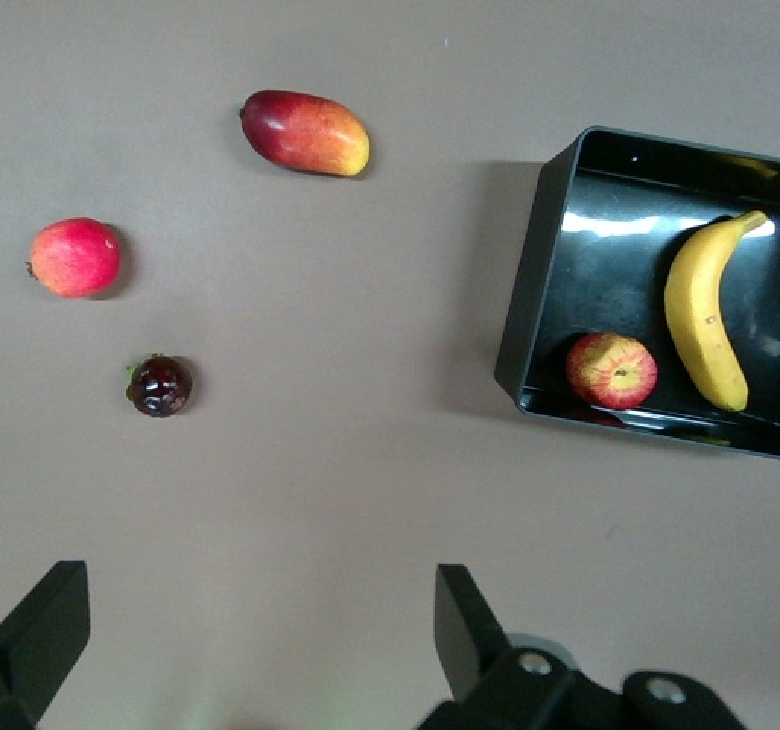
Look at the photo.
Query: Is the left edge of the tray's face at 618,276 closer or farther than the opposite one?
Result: Closer.
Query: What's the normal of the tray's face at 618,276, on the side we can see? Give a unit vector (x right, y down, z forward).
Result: x=0.13, y=0.16, z=-0.98
